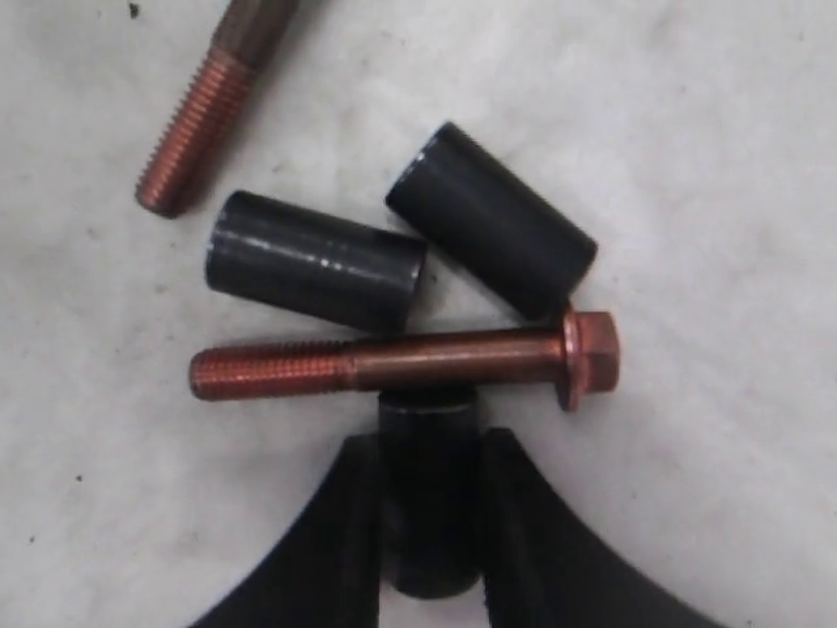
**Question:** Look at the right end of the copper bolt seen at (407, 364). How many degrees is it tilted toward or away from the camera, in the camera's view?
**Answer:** Toward by 6°

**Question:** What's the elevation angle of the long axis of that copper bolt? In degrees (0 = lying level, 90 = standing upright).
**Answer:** 3°

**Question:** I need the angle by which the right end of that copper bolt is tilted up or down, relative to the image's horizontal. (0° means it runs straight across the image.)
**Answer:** Up by 3°

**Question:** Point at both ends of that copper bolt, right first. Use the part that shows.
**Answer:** (619, 352) and (190, 377)

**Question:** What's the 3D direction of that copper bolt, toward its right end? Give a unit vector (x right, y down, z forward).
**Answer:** x=1.00, y=-0.06, z=-0.07

